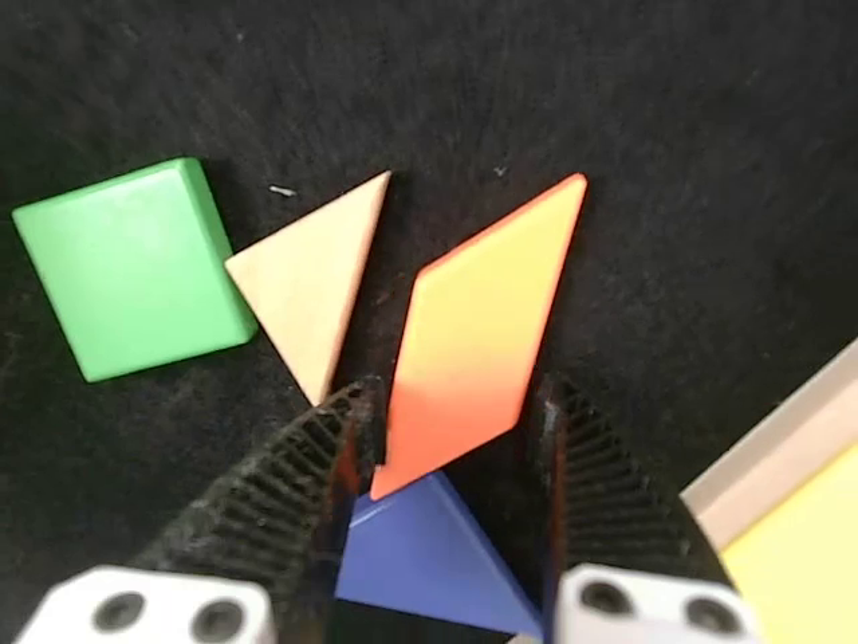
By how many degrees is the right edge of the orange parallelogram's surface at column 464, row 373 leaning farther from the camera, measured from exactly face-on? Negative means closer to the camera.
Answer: 5
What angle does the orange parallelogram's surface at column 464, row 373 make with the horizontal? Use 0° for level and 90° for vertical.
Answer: 4 degrees
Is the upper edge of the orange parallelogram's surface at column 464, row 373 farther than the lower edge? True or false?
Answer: false
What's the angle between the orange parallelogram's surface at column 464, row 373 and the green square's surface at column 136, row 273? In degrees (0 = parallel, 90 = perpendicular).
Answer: 5 degrees
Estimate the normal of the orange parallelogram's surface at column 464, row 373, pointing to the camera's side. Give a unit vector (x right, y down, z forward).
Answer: x=0.03, y=0.26, z=-0.97
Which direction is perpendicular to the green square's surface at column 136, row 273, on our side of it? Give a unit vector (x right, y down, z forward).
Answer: x=-0.05, y=0.31, z=-0.95
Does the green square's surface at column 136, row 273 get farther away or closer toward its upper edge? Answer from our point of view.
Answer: closer
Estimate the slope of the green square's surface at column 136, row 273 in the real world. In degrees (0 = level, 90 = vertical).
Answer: 2 degrees
